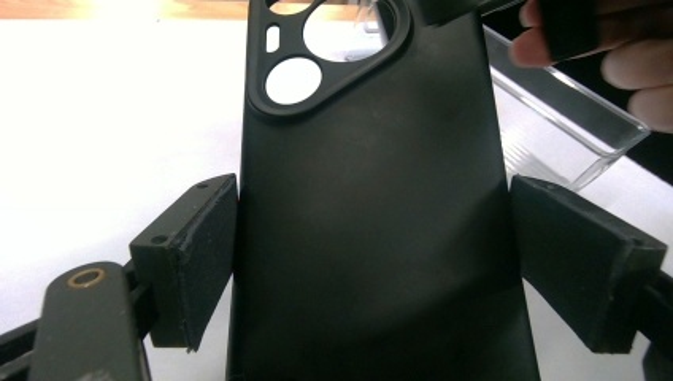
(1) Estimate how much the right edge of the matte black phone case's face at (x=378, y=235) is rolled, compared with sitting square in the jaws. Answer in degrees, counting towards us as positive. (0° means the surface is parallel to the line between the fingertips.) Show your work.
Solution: Normal (right, down, forward): x=-0.11, y=-0.24, z=-0.96
Line between the fingertips: x=1.00, y=0.00, z=0.00
Result: 6
